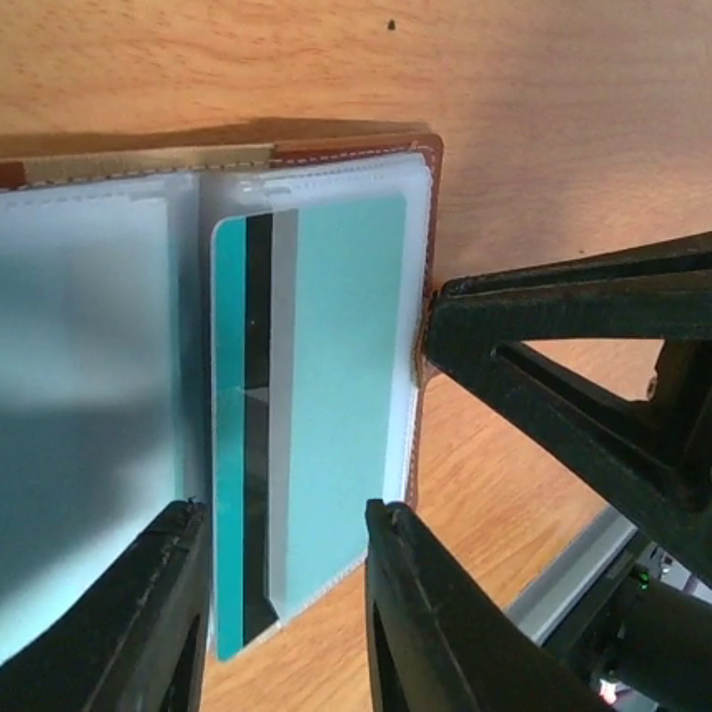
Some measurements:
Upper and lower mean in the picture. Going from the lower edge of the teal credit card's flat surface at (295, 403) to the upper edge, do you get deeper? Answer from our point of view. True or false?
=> false
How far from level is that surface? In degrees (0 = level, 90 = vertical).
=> 2°
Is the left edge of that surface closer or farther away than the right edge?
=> closer
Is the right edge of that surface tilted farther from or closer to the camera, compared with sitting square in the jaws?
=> farther from the camera
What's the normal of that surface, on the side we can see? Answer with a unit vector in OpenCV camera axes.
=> (0.77, 0.25, -0.59)
